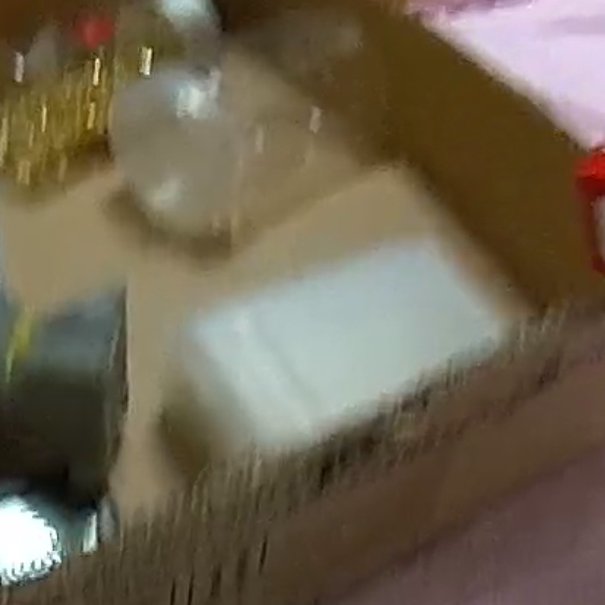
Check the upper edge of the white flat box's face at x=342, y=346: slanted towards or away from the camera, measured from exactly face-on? away
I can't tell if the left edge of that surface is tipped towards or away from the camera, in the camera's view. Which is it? towards
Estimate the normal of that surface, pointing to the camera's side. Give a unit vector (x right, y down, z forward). x=0.18, y=-0.70, z=-0.69
